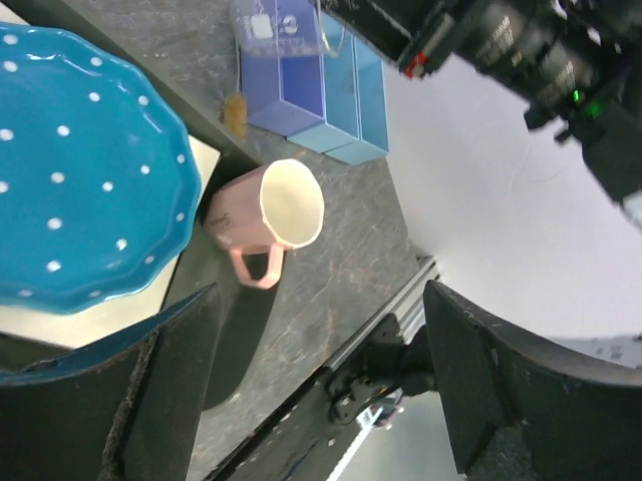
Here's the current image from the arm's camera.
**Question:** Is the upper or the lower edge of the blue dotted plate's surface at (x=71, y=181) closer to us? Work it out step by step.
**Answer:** Normal (right, down, forward): [0.69, -0.12, -0.71]
Result: The lower edge.

